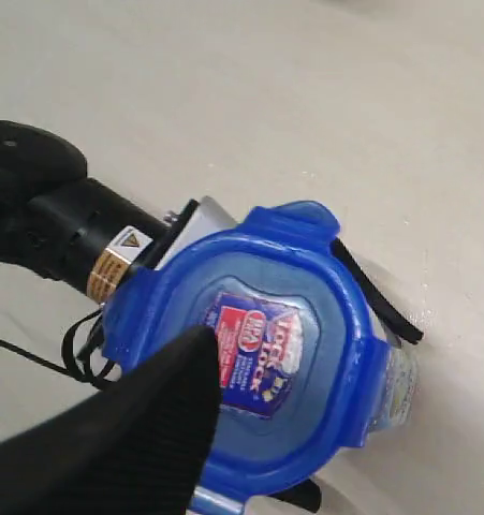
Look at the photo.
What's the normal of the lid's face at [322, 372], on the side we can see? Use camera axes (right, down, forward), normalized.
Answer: x=-0.46, y=-0.28, z=-0.84
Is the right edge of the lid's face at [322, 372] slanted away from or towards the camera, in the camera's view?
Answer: Towards.
